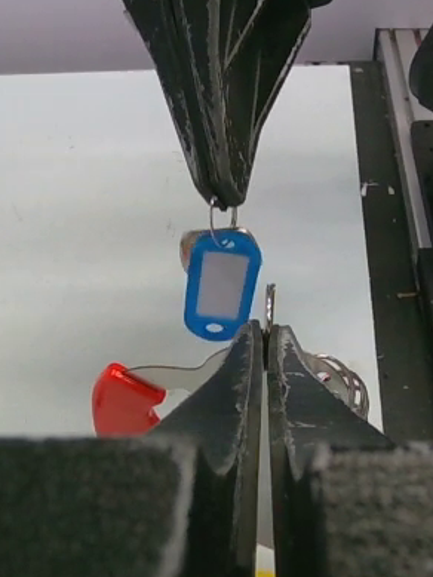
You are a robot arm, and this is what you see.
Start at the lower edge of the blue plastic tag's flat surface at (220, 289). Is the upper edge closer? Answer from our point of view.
Yep
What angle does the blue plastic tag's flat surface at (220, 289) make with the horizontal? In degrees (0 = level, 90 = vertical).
65 deg
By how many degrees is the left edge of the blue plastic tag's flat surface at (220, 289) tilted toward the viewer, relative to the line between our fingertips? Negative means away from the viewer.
1
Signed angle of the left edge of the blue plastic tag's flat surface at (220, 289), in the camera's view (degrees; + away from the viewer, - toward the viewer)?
4
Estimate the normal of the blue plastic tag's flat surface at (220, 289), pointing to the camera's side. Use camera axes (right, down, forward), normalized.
x=-0.07, y=0.39, z=-0.92
